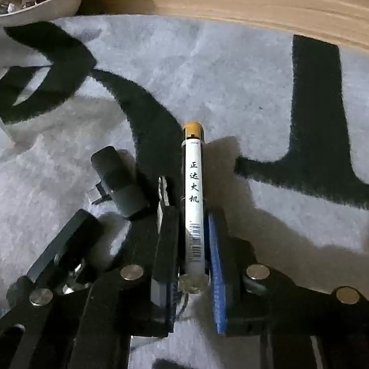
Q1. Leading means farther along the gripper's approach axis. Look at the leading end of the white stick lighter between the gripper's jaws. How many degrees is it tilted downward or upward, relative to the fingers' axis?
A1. 42° up.

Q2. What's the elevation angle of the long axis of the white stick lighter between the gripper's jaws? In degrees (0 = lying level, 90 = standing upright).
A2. 2°.

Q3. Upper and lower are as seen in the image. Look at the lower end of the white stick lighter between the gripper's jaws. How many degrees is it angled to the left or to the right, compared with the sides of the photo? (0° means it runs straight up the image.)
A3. 1° right.

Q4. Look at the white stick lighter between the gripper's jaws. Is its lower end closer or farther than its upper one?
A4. Closer.

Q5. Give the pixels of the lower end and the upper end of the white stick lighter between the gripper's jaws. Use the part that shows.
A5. <195, 293> and <192, 122>

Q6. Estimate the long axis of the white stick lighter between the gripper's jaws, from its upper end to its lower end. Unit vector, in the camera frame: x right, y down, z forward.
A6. (0.00, 0.90, -0.44)

